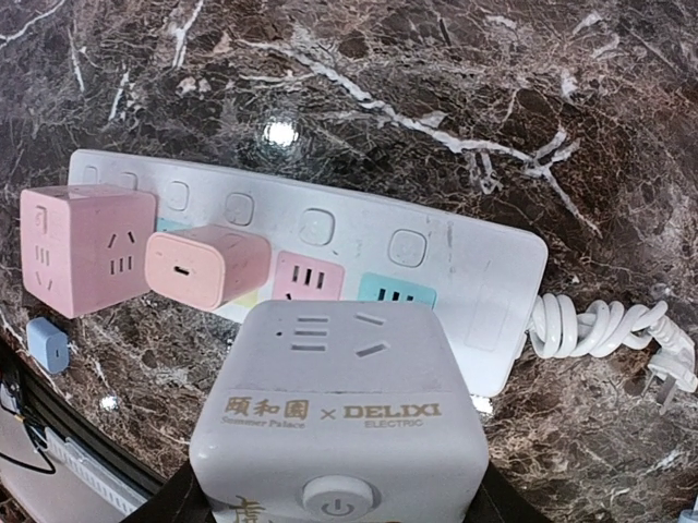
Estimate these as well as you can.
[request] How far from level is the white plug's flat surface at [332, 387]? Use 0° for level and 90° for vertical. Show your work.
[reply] Normal (right, down, forward): x=0.01, y=-0.94, z=-0.34
Up: x=-0.26, y=0.16, z=-0.95
Result: 80 degrees
